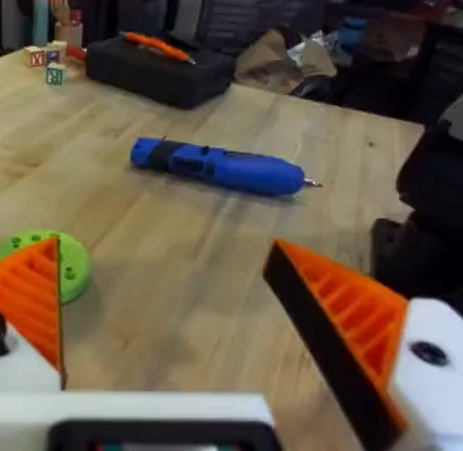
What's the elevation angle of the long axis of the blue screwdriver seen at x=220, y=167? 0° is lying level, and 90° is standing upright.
1 degree
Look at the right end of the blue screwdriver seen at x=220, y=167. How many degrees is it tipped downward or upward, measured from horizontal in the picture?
11 degrees downward
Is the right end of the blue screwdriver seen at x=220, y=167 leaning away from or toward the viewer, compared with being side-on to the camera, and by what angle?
2 degrees away from the viewer
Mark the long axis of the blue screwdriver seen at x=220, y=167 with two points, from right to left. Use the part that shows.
x=320, y=187 and x=131, y=149
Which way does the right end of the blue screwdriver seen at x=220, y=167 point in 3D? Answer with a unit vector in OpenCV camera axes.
[0.97, 0.24, 0.09]
